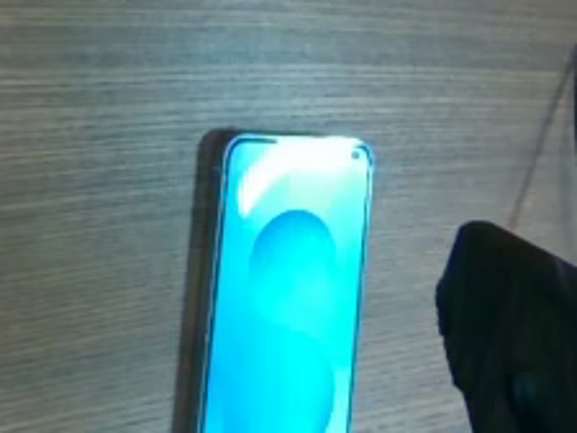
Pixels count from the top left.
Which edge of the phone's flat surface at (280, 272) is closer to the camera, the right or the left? Left
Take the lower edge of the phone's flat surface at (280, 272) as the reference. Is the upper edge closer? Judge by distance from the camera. Yes
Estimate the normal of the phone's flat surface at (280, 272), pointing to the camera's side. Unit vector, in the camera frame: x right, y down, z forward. (0.63, 0.21, -0.75)
